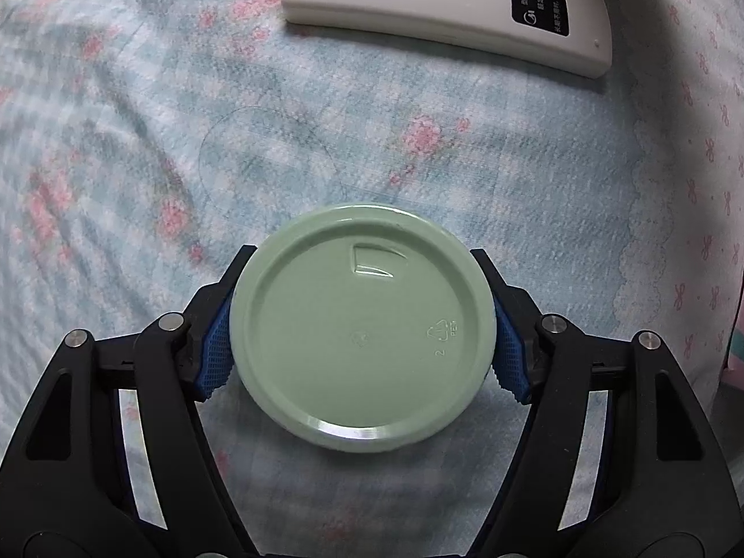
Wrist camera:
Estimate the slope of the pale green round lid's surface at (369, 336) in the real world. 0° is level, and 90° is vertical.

9°.

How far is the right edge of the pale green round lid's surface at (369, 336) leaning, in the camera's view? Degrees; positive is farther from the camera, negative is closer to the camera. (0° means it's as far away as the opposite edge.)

1

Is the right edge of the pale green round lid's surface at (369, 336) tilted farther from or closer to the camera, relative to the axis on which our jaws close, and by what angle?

0°.

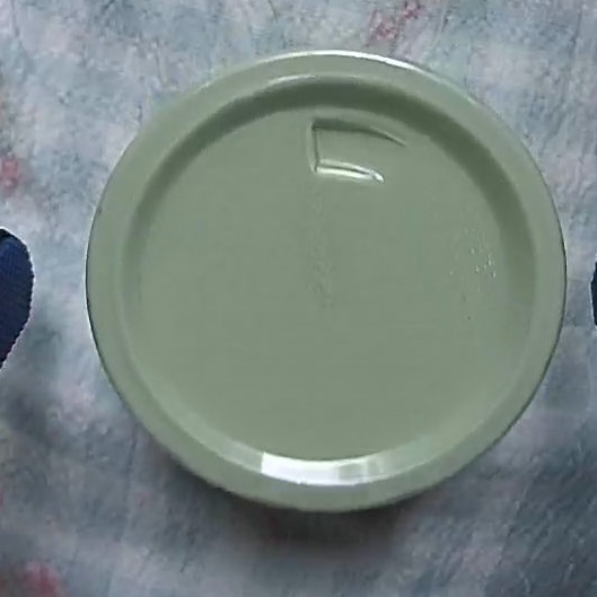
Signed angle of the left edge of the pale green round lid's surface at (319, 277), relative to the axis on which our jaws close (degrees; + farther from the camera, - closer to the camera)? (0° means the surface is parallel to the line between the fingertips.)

0

